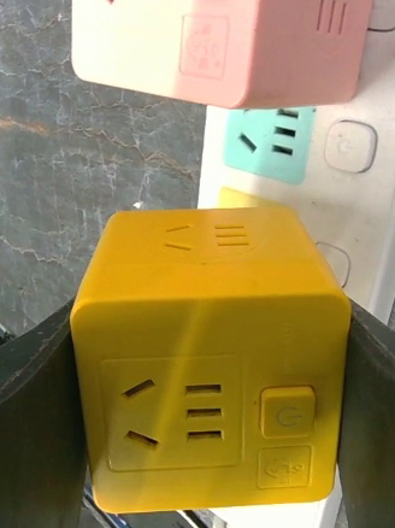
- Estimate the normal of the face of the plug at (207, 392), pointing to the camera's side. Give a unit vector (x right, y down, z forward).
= [0.02, 0.33, -0.94]
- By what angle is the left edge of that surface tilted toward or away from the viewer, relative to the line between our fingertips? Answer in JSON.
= {"direction": "toward", "degrees": 3}
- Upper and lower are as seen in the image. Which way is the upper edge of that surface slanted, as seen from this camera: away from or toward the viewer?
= Toward.
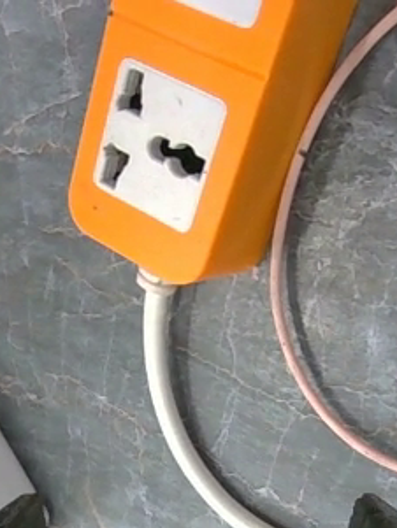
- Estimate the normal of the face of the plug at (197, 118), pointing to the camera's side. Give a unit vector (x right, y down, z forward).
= [-0.54, 0.13, -0.83]
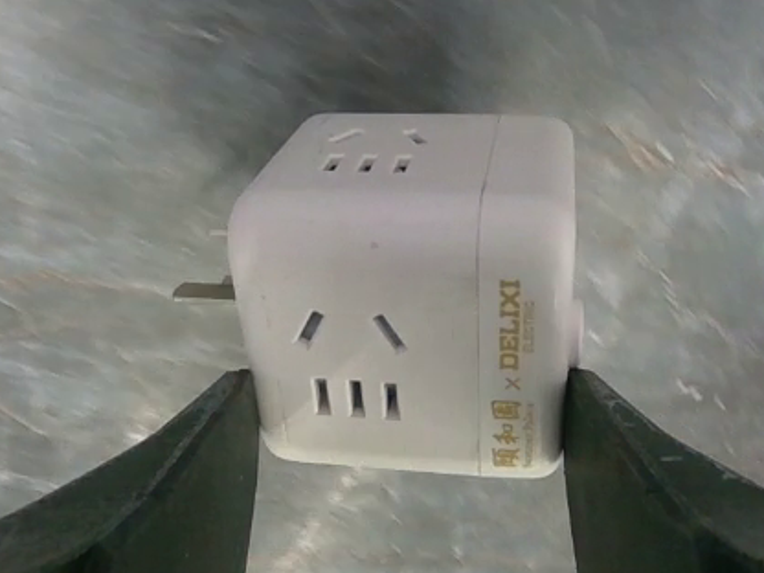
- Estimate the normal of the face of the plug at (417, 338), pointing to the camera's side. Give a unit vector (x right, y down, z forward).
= [-0.18, 0.39, -0.90]
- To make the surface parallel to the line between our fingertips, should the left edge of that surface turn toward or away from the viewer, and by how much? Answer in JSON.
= {"turn": "toward", "degrees": 8}
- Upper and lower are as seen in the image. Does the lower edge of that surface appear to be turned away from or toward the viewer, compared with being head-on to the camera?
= Away.
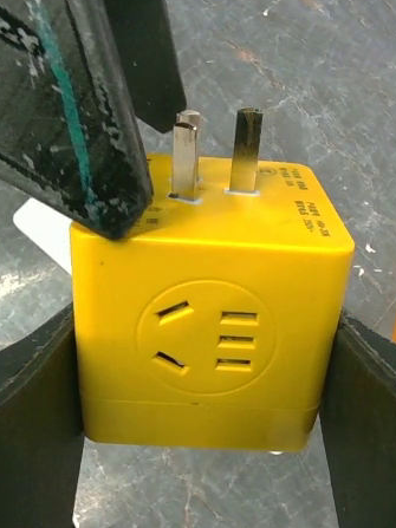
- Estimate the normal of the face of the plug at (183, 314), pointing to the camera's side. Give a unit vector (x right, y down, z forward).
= [0.00, 0.46, -0.89]
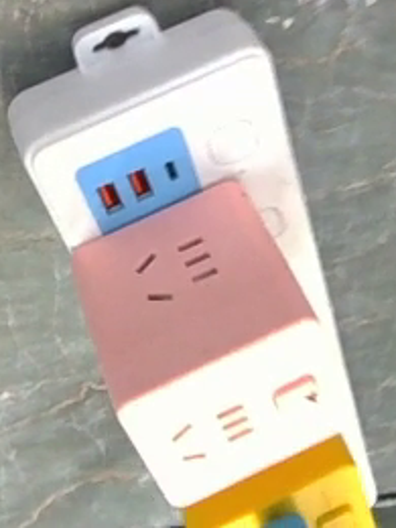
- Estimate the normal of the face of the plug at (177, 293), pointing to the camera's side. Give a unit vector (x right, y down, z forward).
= [-0.25, -0.58, -0.77]
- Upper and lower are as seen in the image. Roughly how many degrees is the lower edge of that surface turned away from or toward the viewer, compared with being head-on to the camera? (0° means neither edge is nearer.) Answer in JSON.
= {"direction": "toward", "degrees": 35}
